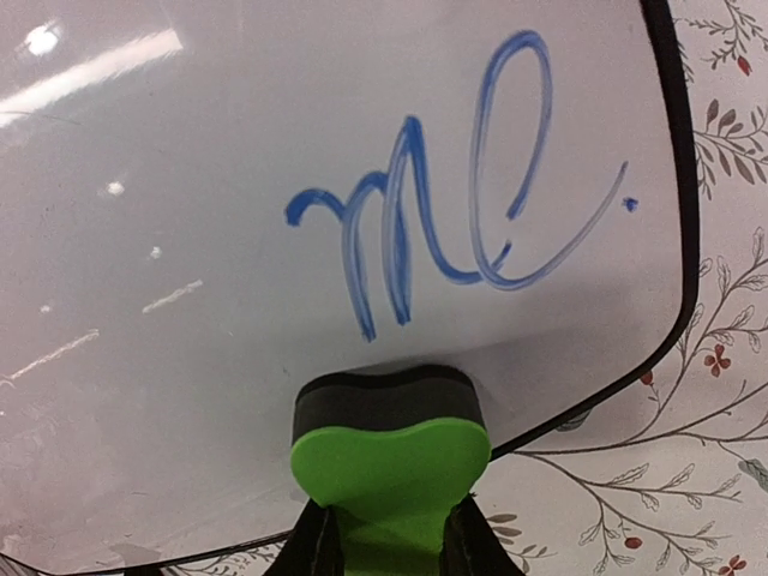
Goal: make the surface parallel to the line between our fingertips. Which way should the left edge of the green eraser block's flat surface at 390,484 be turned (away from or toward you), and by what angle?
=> Turn it 2° away from me
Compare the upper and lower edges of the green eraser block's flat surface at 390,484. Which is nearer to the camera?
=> Upper
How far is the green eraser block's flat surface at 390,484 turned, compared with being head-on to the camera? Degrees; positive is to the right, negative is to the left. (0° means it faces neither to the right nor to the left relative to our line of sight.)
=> 4
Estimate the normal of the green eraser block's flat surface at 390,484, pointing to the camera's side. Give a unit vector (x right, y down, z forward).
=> (0.03, 0.33, -0.94)
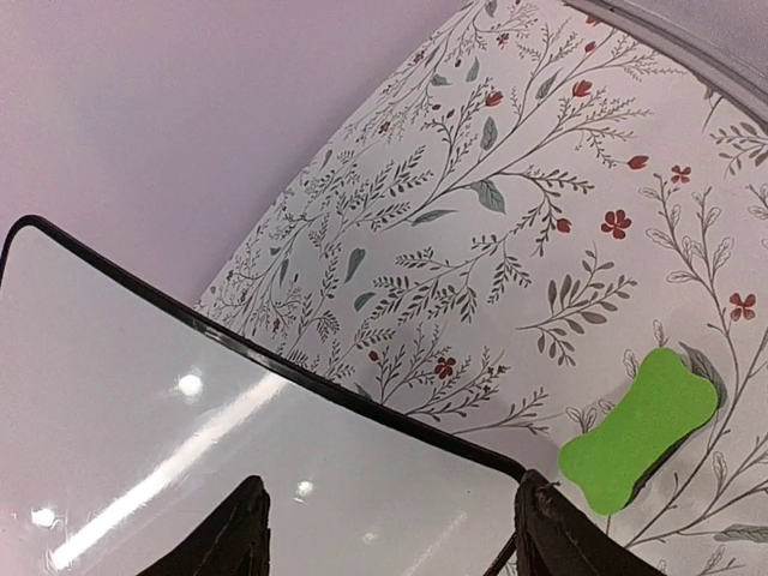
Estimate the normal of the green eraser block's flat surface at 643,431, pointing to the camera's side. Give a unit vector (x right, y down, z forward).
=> (-0.68, -0.31, -0.66)
